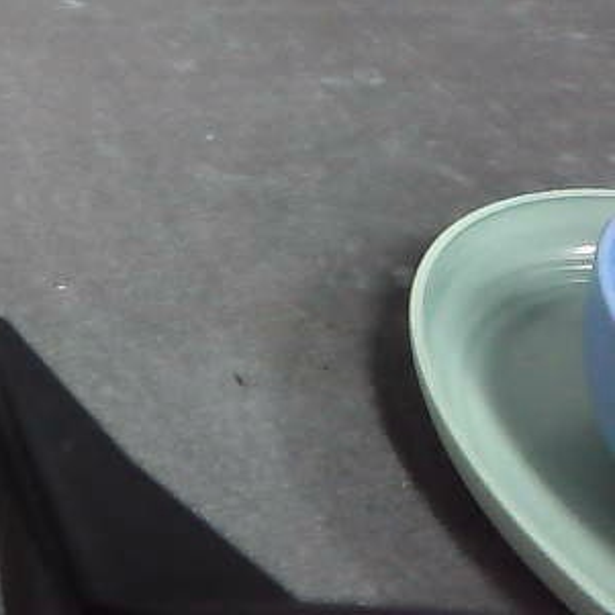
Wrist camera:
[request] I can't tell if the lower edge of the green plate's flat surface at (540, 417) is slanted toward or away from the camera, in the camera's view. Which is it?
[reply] Toward
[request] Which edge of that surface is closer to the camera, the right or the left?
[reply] Left
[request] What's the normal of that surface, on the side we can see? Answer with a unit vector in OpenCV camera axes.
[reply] x=0.24, y=-0.74, z=-0.63
